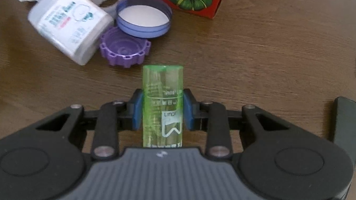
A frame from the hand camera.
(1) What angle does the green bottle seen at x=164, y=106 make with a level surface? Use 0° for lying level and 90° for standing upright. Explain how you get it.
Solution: Ends: upper x=165, y=65; lower x=162, y=147
Axis, lower to upper (right, down, forward): [0.02, -1.00, 0.01]
Up: [0.09, -0.23, -0.97]
Result: 13°.
